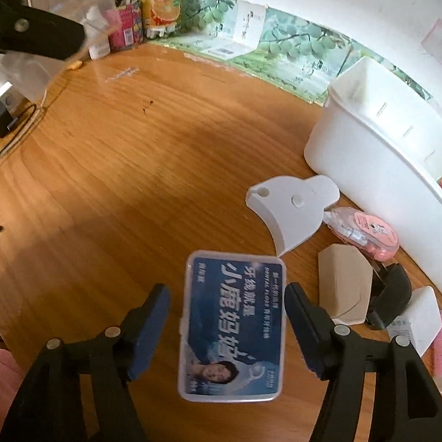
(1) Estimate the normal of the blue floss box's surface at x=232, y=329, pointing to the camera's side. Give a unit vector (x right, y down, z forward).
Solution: (0.07, -0.45, -0.89)
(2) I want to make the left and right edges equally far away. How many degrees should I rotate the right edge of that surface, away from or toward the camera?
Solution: turn it 7 degrees toward the camera
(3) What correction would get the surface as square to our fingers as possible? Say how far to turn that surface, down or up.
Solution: turn it 40 degrees down
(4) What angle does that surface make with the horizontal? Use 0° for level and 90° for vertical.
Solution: 3 degrees
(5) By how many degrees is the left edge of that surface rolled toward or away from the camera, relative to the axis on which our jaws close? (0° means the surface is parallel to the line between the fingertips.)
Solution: 6 degrees toward
